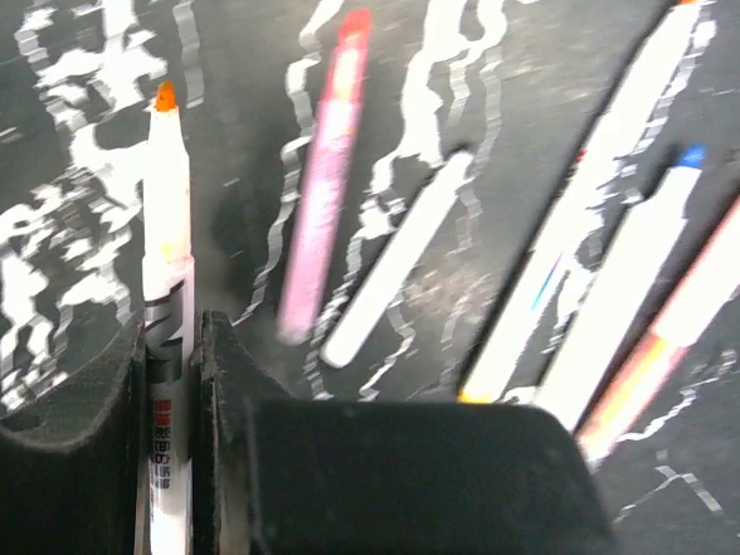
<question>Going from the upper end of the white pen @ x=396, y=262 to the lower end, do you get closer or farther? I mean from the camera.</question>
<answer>farther</answer>
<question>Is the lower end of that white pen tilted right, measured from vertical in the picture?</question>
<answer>no</answer>
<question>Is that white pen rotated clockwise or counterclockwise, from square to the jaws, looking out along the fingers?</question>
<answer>clockwise</answer>
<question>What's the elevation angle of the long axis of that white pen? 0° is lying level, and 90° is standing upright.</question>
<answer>3°</answer>
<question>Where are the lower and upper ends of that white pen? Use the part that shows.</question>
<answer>x=329, y=364 and x=468, y=151</answer>
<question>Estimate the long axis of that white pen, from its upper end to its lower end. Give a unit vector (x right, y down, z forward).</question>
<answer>x=-0.51, y=0.83, z=0.23</answer>
